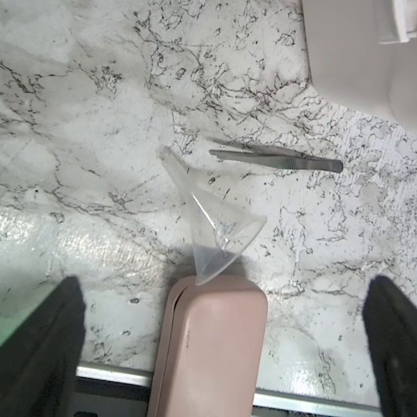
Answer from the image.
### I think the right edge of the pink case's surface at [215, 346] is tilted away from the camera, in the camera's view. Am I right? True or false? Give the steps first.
Normal (right, down, forward): x=0.43, y=0.29, z=-0.86
Result: true

